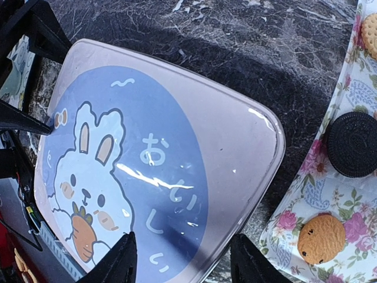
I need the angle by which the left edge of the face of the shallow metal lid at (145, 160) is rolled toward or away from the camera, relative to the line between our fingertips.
away by 22°
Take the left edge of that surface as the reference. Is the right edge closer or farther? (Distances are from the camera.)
closer
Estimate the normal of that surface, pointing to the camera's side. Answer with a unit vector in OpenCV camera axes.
[-0.35, 0.00, -0.94]
